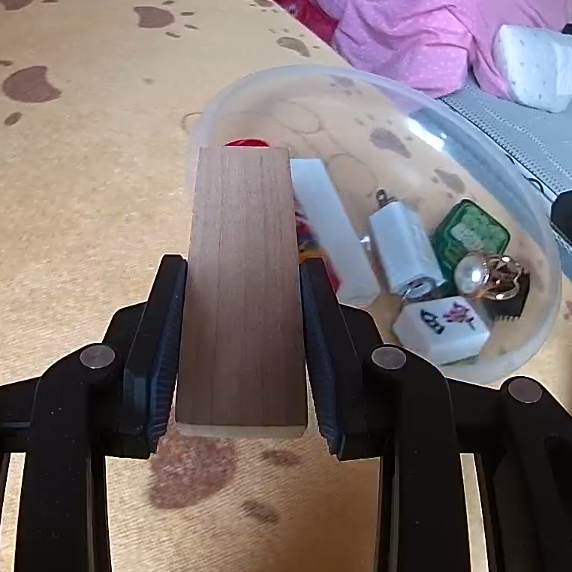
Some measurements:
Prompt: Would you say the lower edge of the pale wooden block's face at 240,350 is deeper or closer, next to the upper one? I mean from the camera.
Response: closer

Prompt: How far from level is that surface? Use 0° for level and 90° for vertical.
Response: 14°

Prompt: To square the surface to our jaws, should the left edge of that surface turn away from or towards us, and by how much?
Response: 0°

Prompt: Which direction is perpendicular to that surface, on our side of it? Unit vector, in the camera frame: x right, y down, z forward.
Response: (0.09, -0.42, -0.90)

